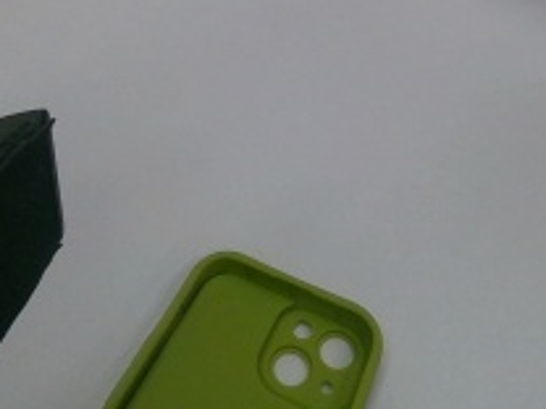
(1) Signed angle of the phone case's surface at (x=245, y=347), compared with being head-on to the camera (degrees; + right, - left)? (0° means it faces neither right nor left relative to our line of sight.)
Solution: 3
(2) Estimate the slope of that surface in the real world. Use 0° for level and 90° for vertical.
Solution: 3°.
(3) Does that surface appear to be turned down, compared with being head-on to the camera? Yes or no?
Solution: No.
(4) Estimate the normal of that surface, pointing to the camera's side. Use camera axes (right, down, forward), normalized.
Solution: x=0.09, y=-0.58, z=-0.81
